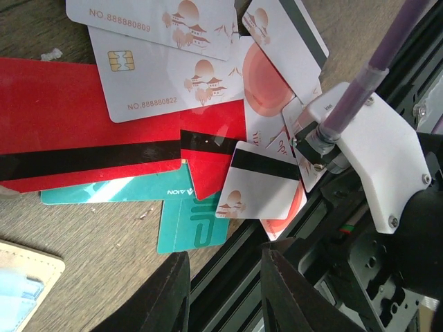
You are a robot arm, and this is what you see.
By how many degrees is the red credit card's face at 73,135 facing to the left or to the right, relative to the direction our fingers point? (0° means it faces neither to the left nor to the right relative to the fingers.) 37° to the right.
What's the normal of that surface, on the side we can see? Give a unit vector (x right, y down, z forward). (0.59, 0.18, -0.79)
